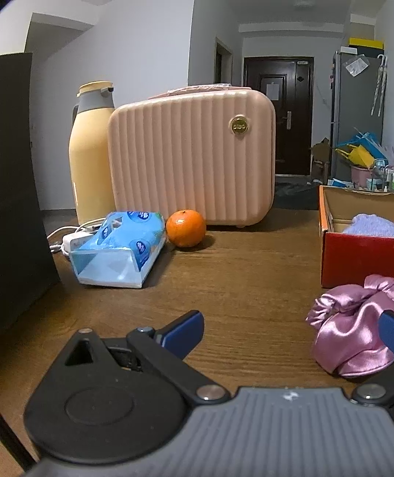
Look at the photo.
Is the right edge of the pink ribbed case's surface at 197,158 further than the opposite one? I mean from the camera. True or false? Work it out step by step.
Normal (right, down, forward): (-0.31, 0.40, -0.86)
Result: False.
